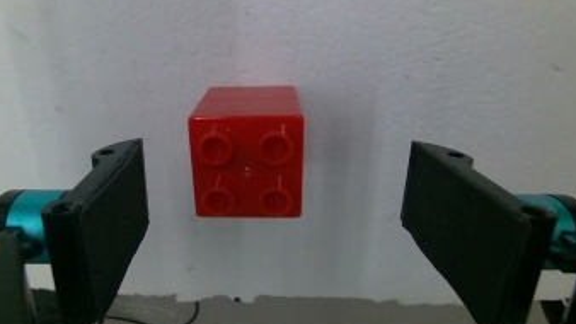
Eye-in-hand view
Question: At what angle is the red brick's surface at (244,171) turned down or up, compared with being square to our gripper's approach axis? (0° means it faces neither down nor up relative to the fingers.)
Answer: 1 deg down

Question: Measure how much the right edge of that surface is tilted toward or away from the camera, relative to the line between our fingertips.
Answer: 3 deg toward

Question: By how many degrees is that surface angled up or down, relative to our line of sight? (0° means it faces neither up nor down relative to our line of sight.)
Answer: 23 deg down

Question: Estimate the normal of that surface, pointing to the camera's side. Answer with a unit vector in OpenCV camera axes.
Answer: x=0.06, y=0.37, z=-0.93

